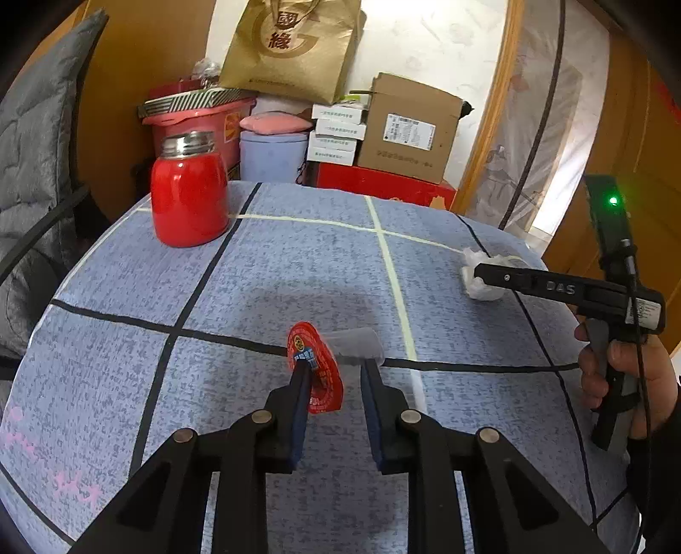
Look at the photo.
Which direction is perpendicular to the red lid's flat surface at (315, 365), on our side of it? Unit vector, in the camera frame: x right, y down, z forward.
[-0.69, 0.06, -0.72]
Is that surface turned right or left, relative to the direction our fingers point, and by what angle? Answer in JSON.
{"direction": "left", "degrees": 45}
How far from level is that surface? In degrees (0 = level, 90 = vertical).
73°
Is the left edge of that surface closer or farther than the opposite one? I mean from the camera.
farther
